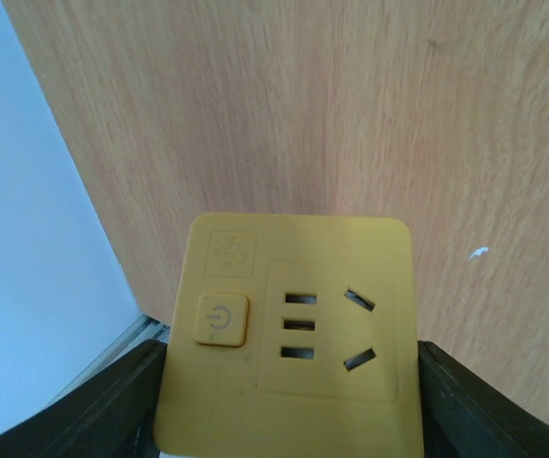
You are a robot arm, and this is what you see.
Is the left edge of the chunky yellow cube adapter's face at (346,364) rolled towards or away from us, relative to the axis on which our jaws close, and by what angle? Away from us by 3 degrees.
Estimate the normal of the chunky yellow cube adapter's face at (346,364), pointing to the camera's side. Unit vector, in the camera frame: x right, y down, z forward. [-0.09, -0.41, -0.91]
